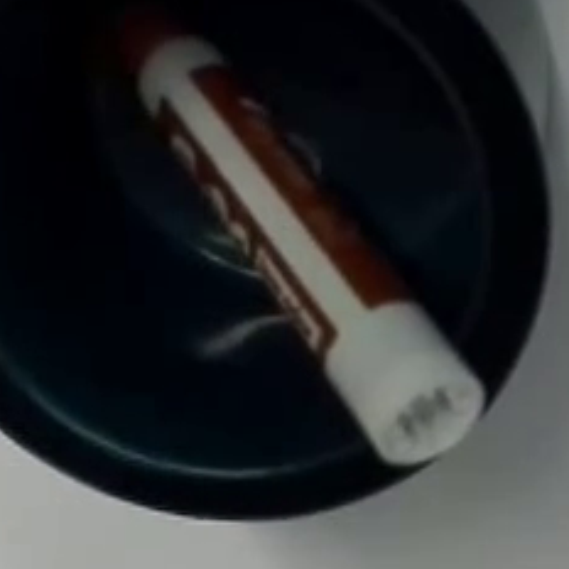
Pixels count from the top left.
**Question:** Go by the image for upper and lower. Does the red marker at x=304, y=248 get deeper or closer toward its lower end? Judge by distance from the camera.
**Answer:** Closer

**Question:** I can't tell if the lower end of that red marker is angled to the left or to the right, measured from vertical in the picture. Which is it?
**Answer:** To the right

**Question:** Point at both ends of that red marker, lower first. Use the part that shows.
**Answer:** x=447, y=450 and x=153, y=36

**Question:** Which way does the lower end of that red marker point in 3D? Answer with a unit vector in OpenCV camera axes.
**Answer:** (0.44, 0.64, -0.63)

